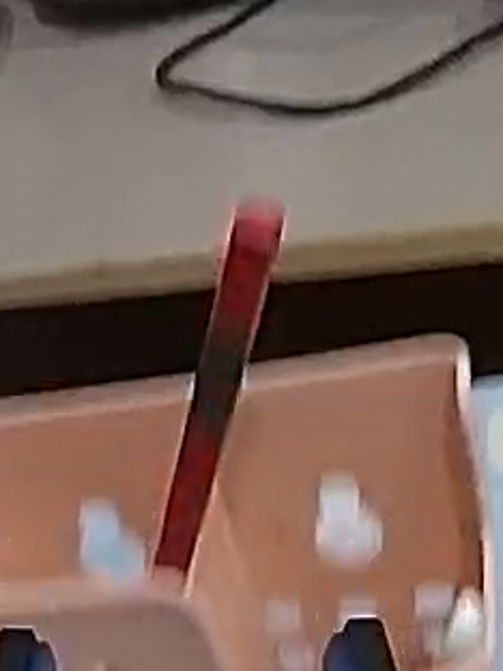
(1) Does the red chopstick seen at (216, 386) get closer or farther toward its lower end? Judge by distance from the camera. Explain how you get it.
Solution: Ends: lower (168, 572); upper (264, 200)
Axis, upper to lower (right, down, forward): (-0.21, 0.77, 0.60)
Result: farther
